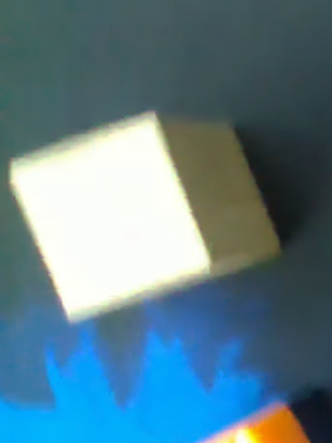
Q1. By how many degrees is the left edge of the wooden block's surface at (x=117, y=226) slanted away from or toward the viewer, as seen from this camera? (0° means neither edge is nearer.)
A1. away by 29°

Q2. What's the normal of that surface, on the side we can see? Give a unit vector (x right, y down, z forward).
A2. (-0.45, 0.05, -0.89)

